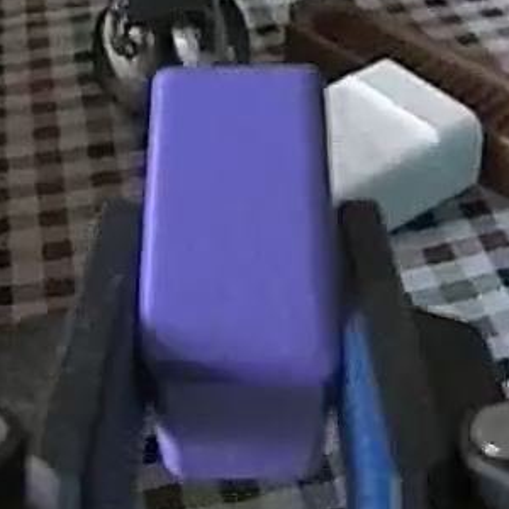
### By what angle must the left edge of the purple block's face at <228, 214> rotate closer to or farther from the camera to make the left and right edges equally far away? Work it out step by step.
Normal (right, down, forward): [0.00, -0.45, -0.89]
Result: turn it 1° closer to the camera

